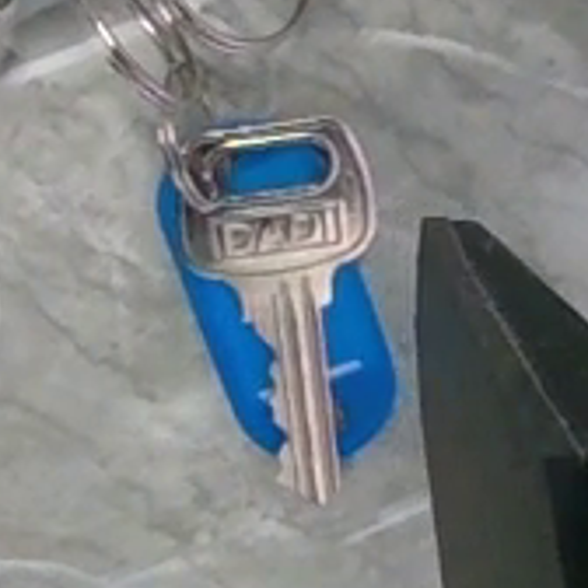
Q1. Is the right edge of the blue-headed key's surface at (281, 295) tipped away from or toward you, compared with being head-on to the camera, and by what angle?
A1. Away from me by 2°.

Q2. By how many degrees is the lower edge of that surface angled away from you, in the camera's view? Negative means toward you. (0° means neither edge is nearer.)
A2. 23

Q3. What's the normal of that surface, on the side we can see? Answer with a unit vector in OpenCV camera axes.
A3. (0.04, 0.39, -0.92)

